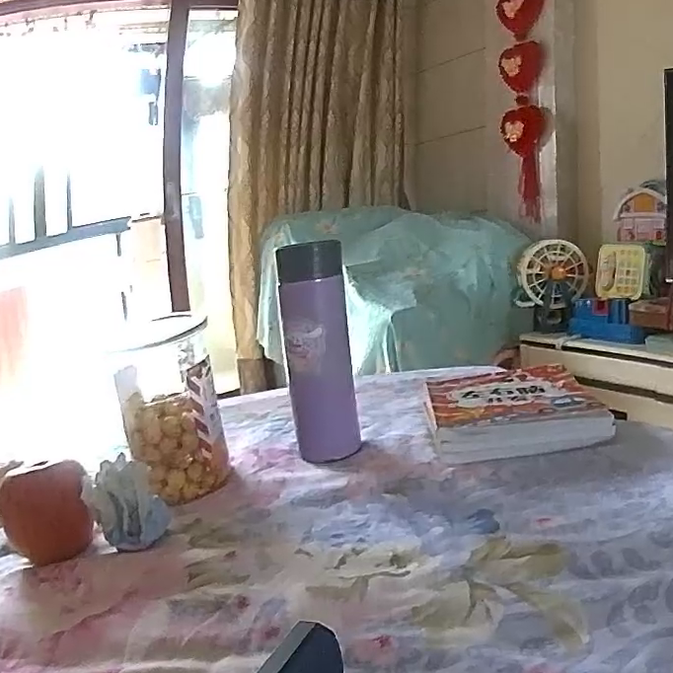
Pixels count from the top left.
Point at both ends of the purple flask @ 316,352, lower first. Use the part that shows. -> 332,463 and 306,241
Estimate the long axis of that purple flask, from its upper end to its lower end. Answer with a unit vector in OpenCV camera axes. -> [0.12, 0.99, 0.12]
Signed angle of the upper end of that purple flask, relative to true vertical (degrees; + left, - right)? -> 0
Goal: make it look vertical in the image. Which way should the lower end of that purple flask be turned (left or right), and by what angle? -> Turn it 7 deg left
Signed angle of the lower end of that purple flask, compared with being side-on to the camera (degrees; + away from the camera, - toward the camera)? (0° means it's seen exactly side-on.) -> 8
